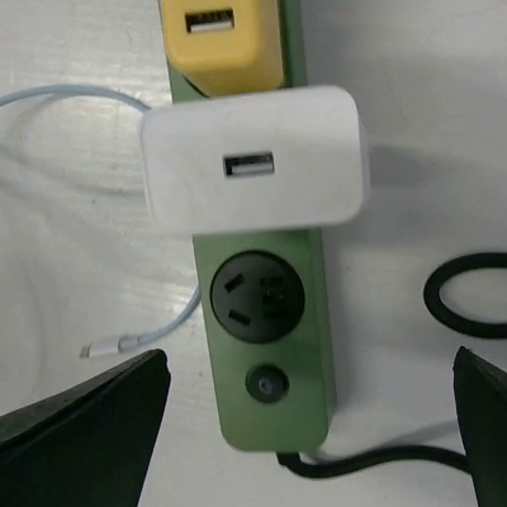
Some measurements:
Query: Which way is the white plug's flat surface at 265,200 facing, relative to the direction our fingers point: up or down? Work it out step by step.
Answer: Normal (right, down, forward): x=-0.26, y=0.14, z=-0.96
Fingers: x=0.10, y=-0.70, z=0.70
Result: Up.
